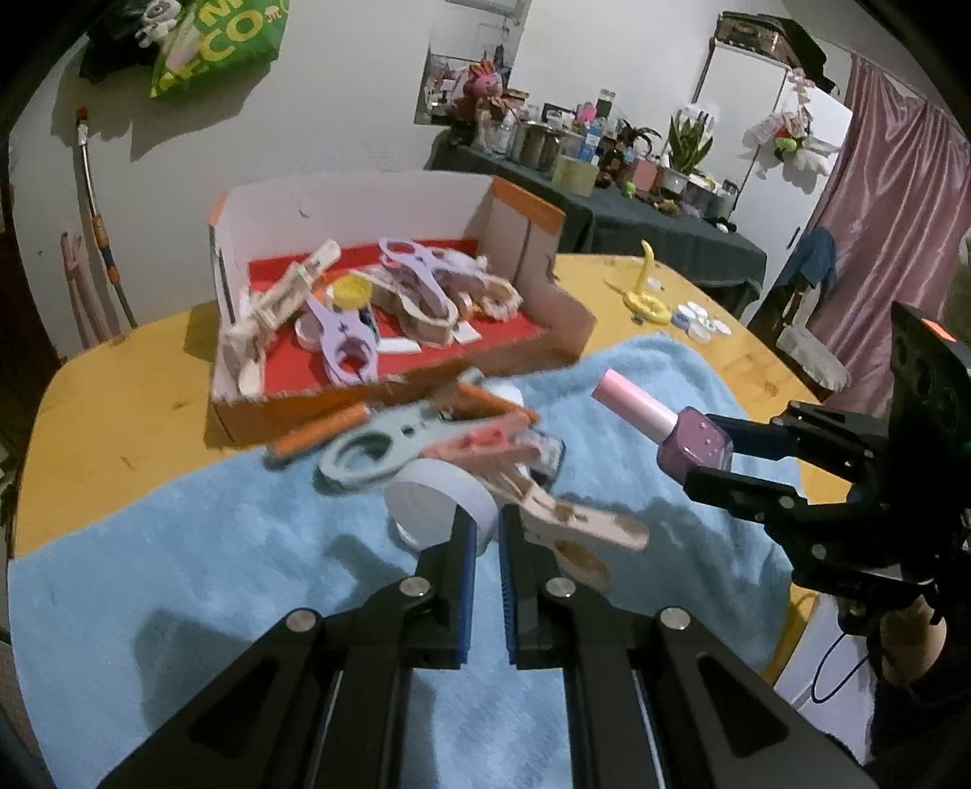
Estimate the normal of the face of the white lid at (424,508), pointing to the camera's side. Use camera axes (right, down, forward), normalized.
[-0.38, 0.37, -0.85]
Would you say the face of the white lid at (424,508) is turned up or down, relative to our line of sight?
Down
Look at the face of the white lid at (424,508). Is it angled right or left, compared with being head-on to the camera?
Left
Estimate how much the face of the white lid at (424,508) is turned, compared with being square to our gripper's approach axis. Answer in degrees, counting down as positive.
13
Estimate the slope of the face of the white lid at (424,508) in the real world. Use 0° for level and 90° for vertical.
76 deg
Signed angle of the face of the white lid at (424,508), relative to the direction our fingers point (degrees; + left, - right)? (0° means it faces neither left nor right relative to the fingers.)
23
